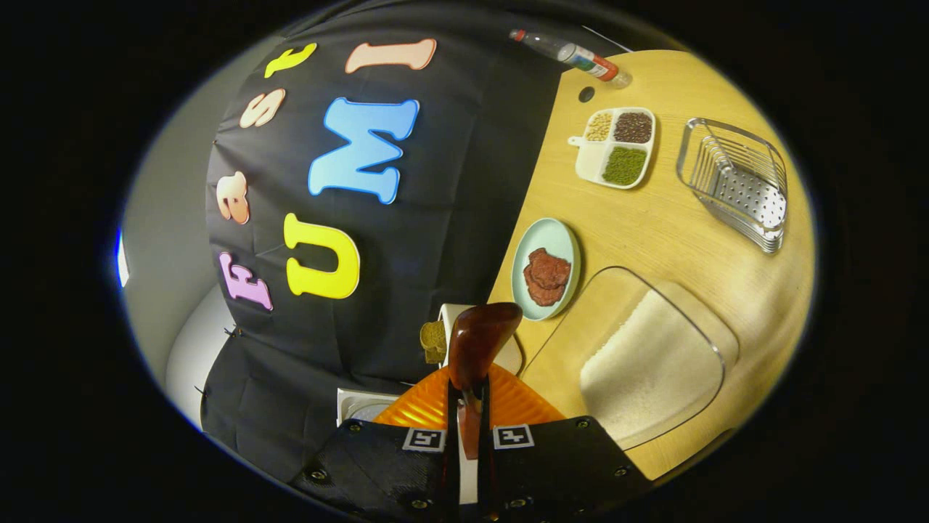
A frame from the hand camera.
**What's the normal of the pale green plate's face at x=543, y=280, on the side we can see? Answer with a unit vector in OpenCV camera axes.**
[-0.95, -0.13, -0.27]

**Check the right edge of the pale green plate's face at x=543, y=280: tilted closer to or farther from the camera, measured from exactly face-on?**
closer to the camera

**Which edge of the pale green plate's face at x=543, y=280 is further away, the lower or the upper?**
the upper edge

